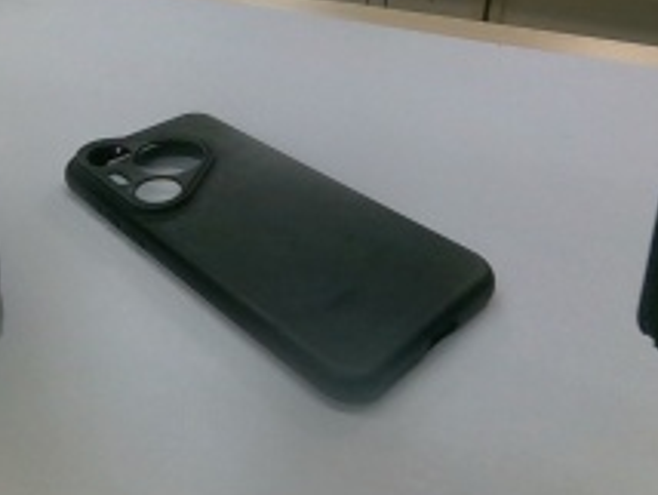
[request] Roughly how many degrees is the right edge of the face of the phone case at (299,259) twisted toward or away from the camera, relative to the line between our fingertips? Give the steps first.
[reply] Normal (right, down, forward): x=0.03, y=-0.78, z=-0.63
Line between the fingertips: x=0.99, y=0.00, z=0.11
Result: 2° toward.
